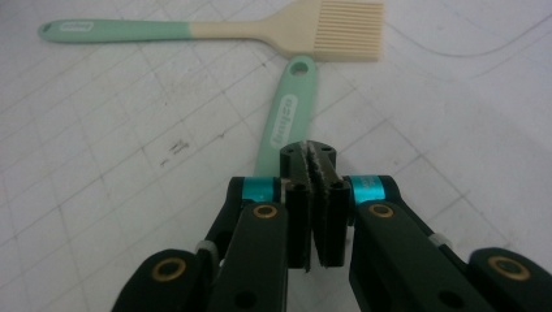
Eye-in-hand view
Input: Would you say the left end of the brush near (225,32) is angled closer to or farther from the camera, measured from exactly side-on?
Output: Farther
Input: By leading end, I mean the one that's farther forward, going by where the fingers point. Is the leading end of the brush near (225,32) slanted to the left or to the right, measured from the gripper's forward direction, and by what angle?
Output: 73° left
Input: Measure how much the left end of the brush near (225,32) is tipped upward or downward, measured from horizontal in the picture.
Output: 1° up
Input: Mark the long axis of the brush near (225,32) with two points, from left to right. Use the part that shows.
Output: (38,28) and (382,35)
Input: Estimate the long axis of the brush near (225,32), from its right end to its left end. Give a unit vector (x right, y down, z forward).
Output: (-0.96, -0.14, 0.26)
